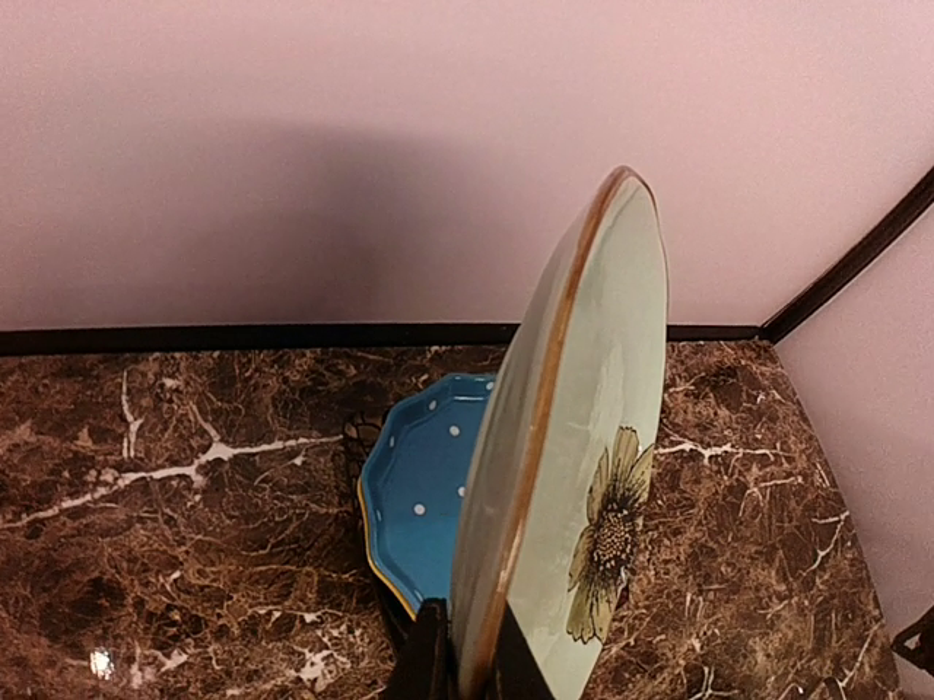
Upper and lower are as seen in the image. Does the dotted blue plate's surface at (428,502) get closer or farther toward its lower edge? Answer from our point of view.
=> Closer.
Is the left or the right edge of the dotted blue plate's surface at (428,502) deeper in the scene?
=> Right.
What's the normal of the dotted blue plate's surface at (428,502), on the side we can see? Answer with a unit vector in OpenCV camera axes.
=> [0.38, -0.53, -0.75]
